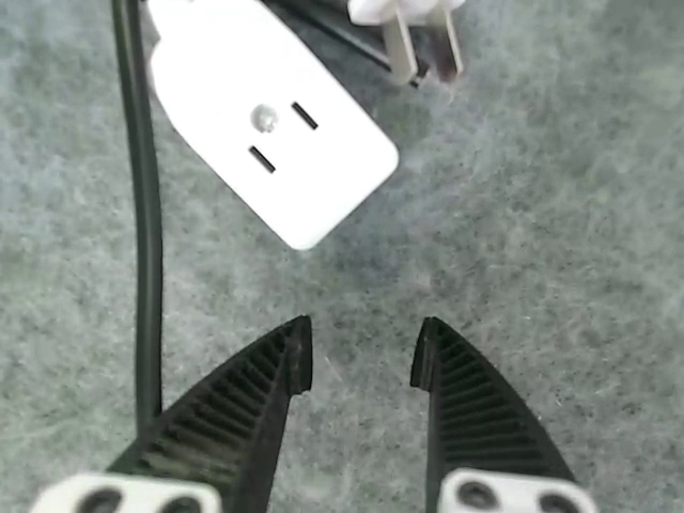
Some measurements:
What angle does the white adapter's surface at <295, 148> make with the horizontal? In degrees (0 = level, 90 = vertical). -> 2 degrees.
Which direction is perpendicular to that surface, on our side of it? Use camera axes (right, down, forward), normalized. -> [0.01, 0.22, -0.97]
